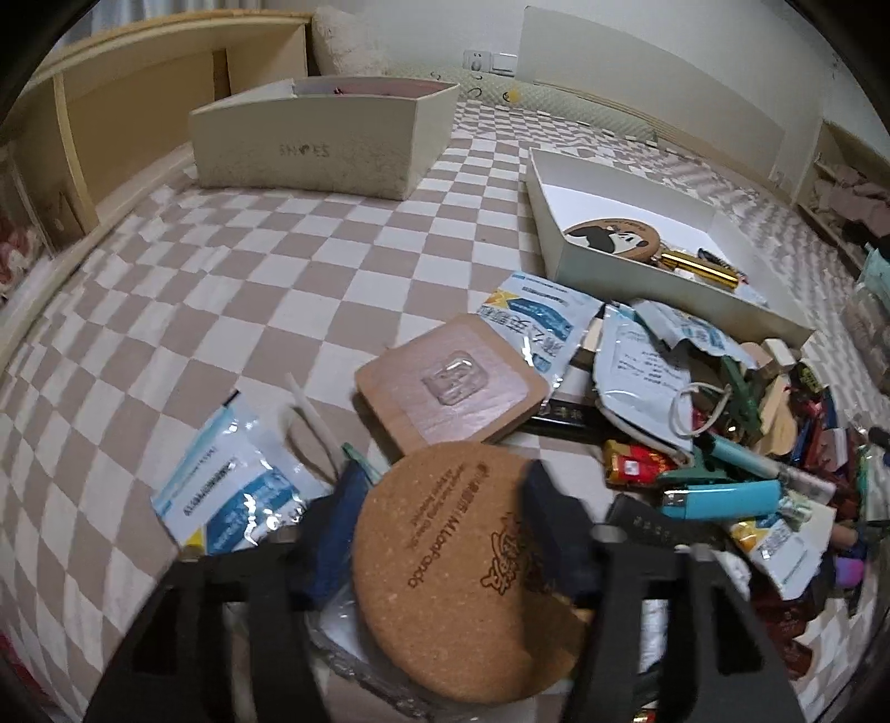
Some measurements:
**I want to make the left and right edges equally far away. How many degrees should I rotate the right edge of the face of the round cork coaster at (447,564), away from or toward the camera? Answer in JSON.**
{"turn": "toward", "degrees": 4}

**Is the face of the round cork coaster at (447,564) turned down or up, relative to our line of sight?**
up

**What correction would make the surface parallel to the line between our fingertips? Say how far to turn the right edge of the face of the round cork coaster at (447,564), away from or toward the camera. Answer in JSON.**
{"turn": "toward", "degrees": 2}

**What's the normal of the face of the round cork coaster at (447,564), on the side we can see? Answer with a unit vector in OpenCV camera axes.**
[0.06, -0.73, -0.68]

